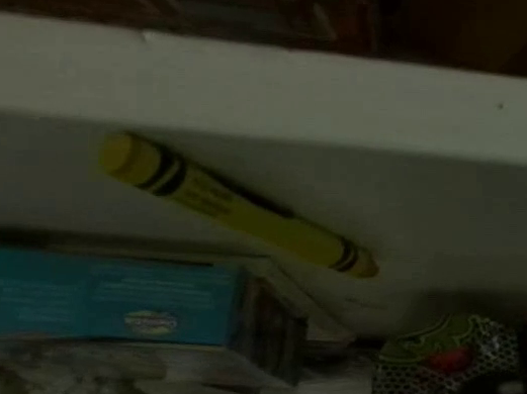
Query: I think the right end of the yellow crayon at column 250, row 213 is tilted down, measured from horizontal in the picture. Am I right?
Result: Yes
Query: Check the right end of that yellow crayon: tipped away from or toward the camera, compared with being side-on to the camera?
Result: Away from the camera
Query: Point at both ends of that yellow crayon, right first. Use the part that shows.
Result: column 377, row 272 and column 102, row 145
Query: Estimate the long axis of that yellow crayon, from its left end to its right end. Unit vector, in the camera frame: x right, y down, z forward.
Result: x=0.62, y=0.35, z=0.70
